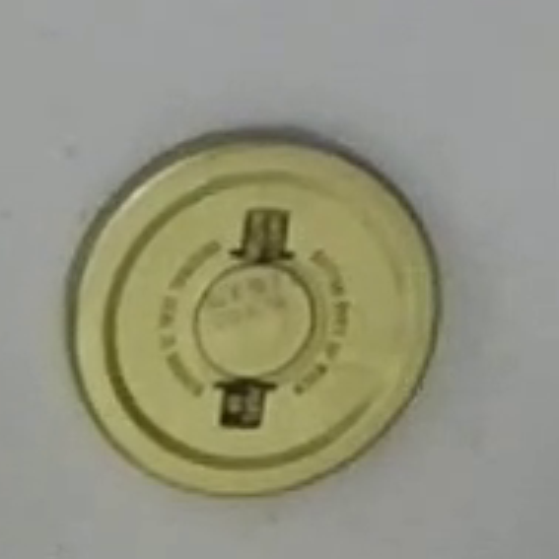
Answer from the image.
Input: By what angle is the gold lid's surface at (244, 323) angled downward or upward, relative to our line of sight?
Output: downward by 15 degrees
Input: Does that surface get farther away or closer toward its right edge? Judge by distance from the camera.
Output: farther away
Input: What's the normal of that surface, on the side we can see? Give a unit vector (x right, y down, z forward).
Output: (0.19, 0.24, -0.95)
